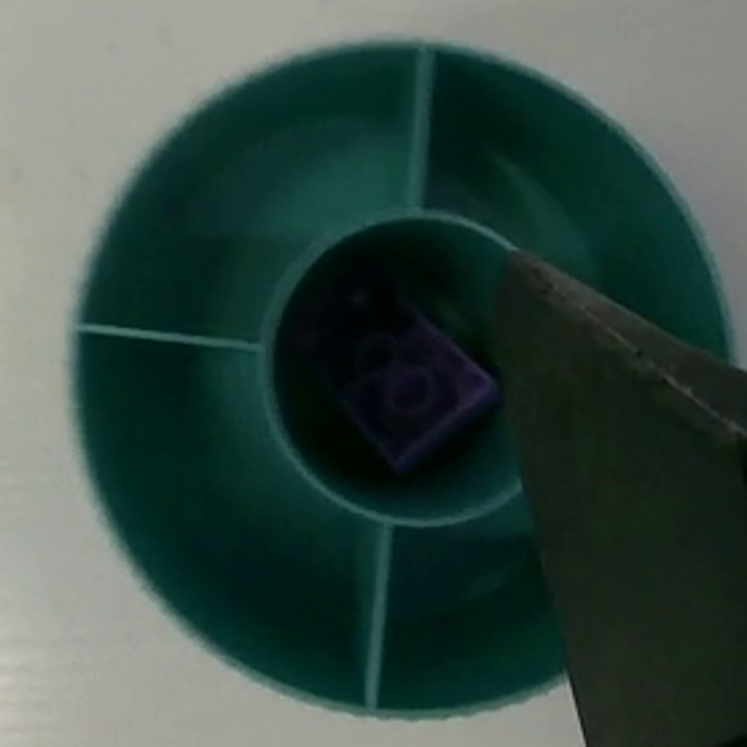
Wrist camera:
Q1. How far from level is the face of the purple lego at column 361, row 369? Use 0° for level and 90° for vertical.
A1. 36 degrees

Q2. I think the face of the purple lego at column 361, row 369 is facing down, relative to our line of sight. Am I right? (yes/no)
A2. No

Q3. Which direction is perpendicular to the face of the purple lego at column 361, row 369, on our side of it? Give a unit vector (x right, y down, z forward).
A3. x=-0.19, y=-0.50, z=-0.85

